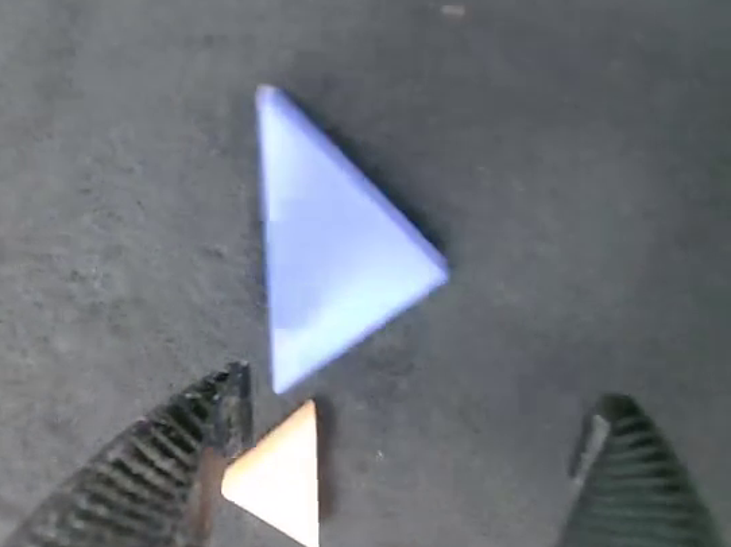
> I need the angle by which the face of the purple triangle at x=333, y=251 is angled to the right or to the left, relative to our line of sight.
0°
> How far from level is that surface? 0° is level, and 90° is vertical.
2°
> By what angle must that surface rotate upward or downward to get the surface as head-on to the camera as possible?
turn it 26° upward
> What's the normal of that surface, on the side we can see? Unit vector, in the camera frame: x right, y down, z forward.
(0.04, 0.47, -0.88)
